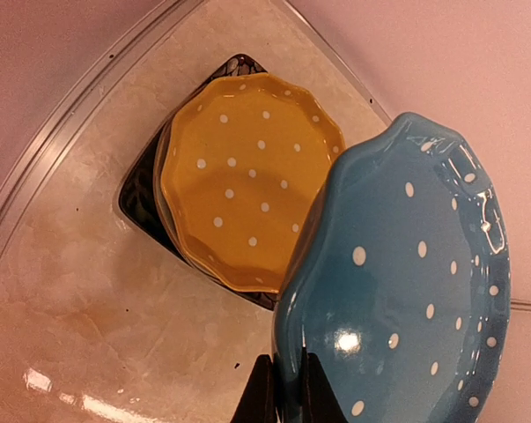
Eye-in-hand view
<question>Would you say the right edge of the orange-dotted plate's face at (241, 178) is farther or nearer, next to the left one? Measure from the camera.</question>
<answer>farther</answer>
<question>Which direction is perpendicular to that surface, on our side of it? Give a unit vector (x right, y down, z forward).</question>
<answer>(0.52, -0.03, -0.85)</answer>
